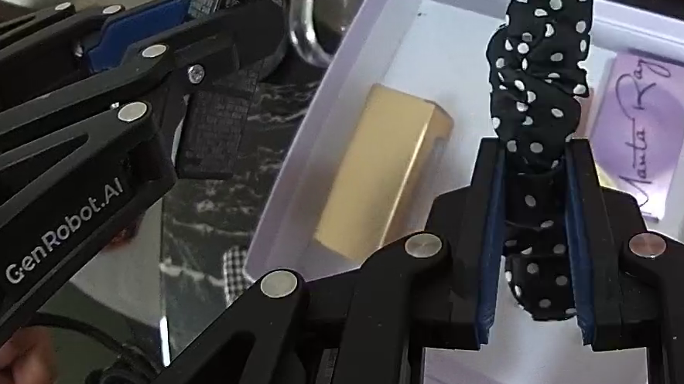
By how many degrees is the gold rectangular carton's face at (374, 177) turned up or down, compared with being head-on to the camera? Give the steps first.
Normal (right, down, forward): [-0.51, -0.14, -0.85]
Result: 10° up.
